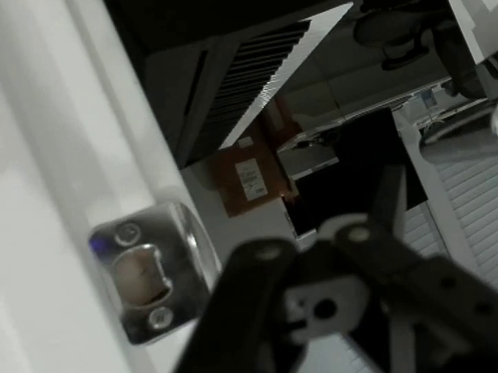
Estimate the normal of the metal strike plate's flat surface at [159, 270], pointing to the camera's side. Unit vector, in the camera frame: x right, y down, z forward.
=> x=0.18, y=-0.26, z=-0.95
